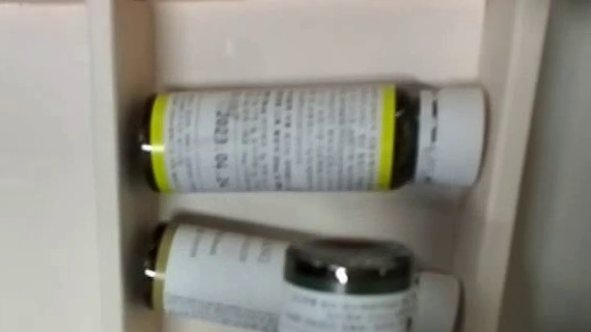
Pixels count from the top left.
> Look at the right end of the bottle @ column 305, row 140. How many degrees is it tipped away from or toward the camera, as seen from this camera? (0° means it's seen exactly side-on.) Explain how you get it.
Ends: right column 484, row 135; left column 138, row 144
Axis, left to right (right, down, forward): x=1.00, y=0.00, z=-0.06
Result: 3° toward.
